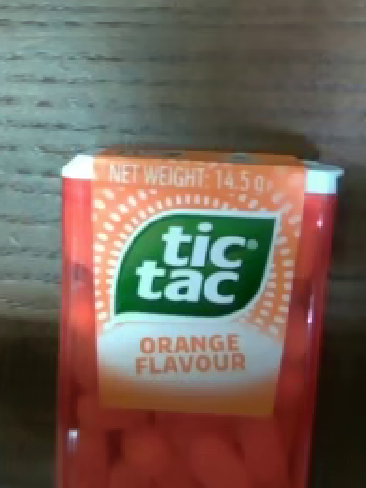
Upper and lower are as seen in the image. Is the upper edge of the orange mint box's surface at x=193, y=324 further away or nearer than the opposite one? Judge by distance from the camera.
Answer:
nearer
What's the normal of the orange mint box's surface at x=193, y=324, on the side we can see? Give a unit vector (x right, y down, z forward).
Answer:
x=-0.02, y=0.21, z=-0.98
